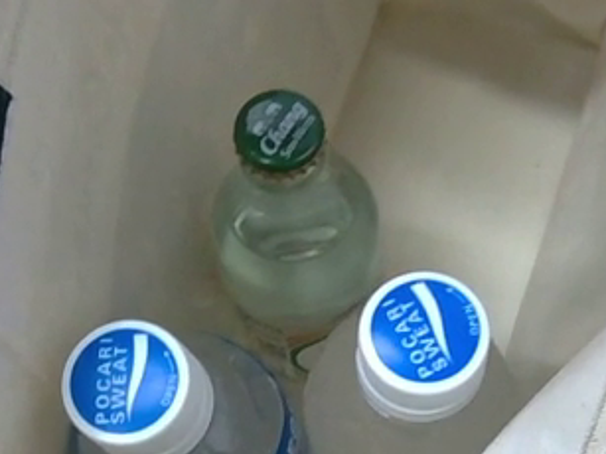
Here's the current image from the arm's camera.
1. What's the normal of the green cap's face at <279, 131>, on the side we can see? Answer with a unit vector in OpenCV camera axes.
[-0.03, -0.41, -0.91]
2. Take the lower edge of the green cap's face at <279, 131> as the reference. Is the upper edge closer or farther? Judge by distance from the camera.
Farther.
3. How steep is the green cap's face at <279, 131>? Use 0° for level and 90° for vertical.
5°.
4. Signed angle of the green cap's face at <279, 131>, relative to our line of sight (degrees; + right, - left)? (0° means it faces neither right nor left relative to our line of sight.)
-4
